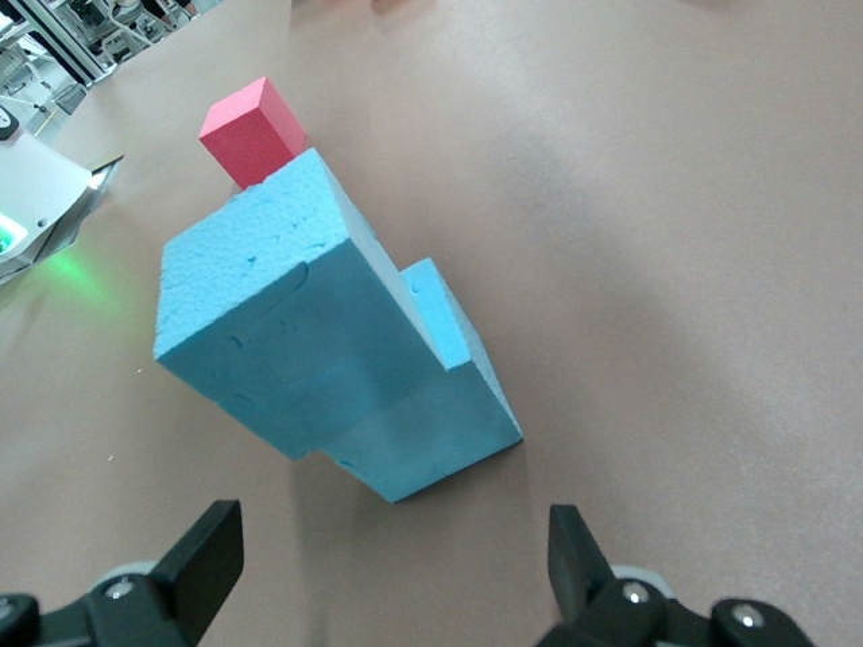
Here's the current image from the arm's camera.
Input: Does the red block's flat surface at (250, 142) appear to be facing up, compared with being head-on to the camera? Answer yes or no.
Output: No
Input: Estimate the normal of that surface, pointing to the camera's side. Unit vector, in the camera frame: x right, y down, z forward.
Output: (0.09, 0.72, -0.68)
